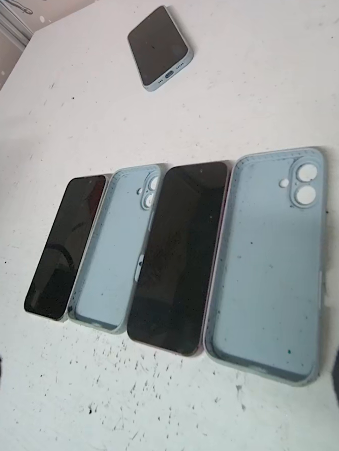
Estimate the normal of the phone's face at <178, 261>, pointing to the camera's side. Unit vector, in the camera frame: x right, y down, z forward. [-0.55, -0.37, -0.75]
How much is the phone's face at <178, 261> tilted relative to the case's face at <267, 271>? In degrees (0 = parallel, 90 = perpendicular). 1 deg.
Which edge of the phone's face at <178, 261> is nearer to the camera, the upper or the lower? Lower.
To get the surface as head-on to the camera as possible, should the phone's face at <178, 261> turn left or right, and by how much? Turn it right by 34 deg.
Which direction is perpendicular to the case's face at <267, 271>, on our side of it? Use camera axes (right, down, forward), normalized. [-0.55, -0.39, -0.74]
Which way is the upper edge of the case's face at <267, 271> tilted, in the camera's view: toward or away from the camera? Away.
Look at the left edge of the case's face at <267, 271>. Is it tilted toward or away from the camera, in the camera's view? Away.
